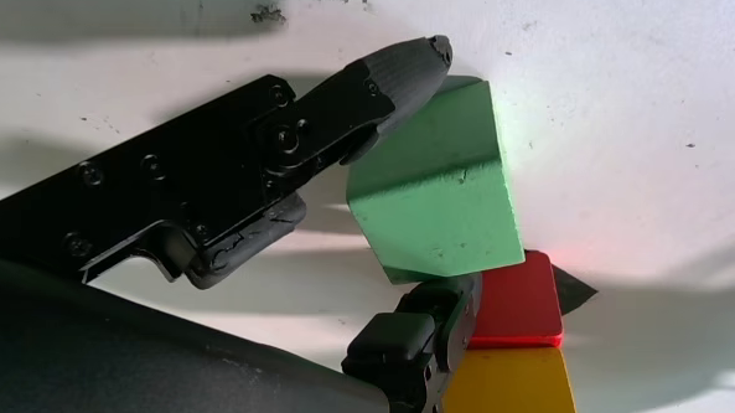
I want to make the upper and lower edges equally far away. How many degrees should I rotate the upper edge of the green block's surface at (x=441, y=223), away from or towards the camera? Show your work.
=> Normal (right, down, forward): x=-0.07, y=0.65, z=-0.76
Result: Turn it 43 degrees away from the camera.
